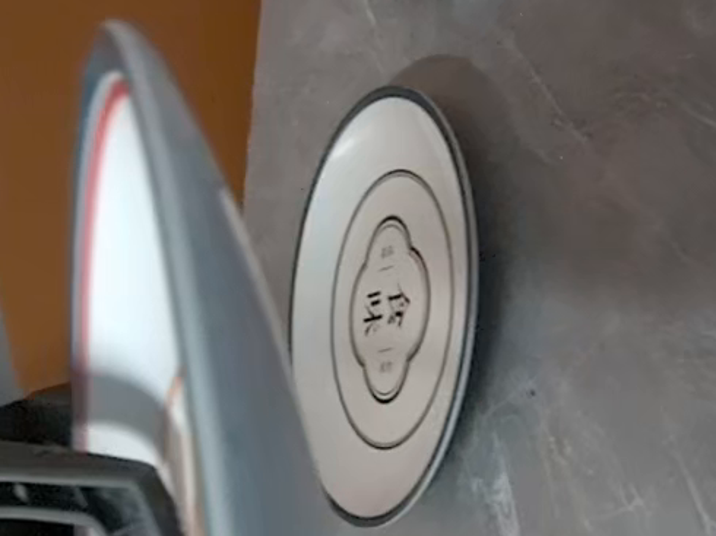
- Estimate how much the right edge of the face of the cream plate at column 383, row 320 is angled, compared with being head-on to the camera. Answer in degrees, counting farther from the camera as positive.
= -62
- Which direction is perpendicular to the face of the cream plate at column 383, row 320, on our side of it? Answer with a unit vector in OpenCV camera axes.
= (-0.90, -0.09, -0.43)
